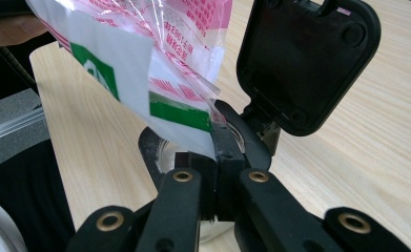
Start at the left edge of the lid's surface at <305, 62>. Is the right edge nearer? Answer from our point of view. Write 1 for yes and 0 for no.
1
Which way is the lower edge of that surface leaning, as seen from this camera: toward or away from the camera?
away from the camera
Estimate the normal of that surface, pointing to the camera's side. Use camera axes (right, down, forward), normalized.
(-0.86, 0.27, -0.43)
